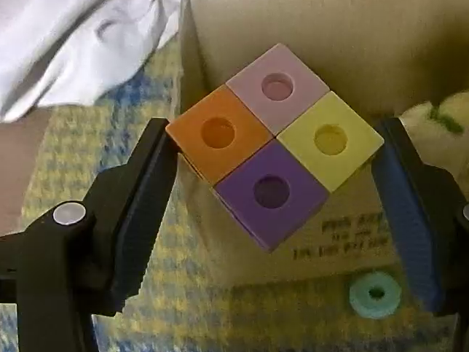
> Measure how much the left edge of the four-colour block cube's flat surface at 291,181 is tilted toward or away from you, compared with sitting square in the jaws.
0 degrees
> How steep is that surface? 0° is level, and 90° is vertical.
20 degrees
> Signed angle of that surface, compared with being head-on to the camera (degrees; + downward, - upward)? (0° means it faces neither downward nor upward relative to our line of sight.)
-13
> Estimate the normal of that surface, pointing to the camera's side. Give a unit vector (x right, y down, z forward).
[-0.06, -0.24, -0.97]
